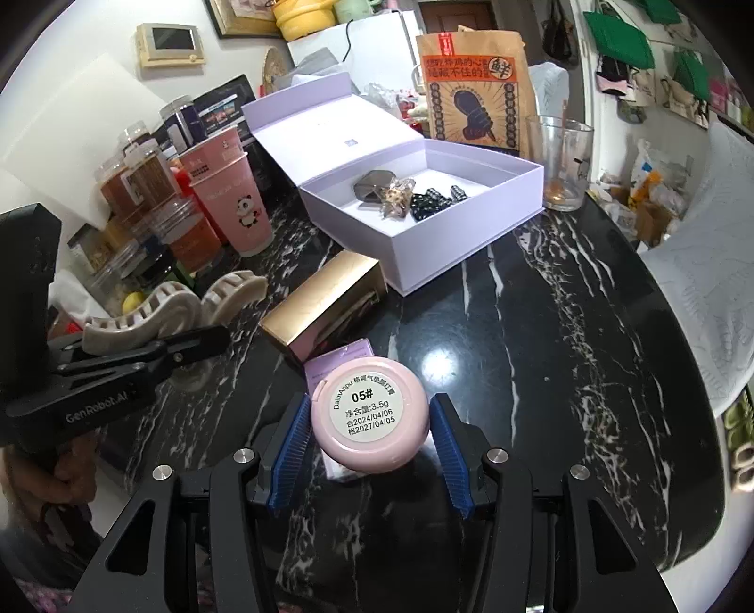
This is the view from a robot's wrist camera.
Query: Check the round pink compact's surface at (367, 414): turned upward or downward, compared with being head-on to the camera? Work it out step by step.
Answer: Normal (right, down, forward): (-0.16, -0.58, -0.80)
Result: upward
